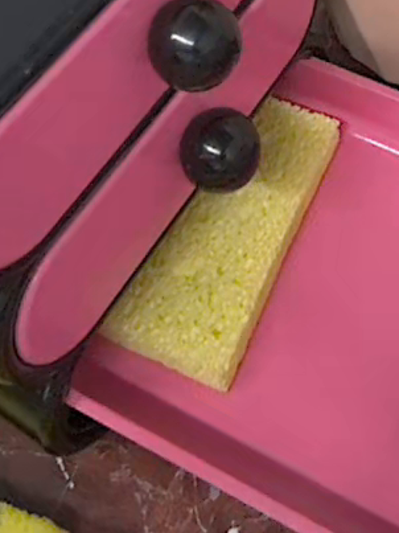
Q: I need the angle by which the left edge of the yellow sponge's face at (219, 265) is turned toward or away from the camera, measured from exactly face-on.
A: 7 degrees away
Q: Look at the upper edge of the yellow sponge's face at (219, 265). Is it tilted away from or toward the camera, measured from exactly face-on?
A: Away
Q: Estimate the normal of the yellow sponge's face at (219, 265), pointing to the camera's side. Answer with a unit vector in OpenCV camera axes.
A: x=-0.12, y=-0.43, z=-0.90
